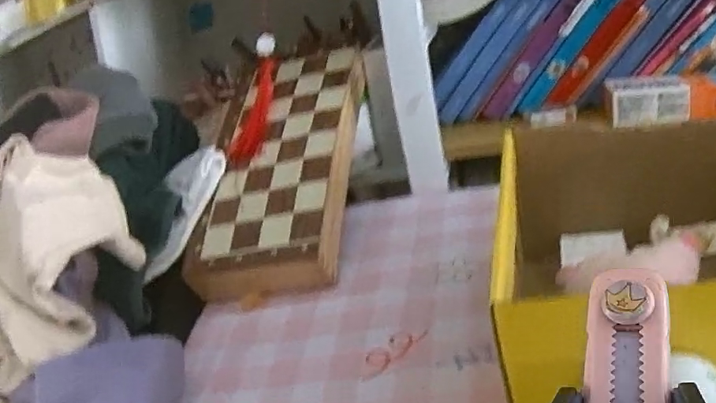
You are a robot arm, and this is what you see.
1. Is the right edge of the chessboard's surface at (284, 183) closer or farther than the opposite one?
Closer
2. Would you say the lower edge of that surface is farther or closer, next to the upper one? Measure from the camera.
Closer
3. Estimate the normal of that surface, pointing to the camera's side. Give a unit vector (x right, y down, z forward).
[-0.30, -0.60, -0.74]
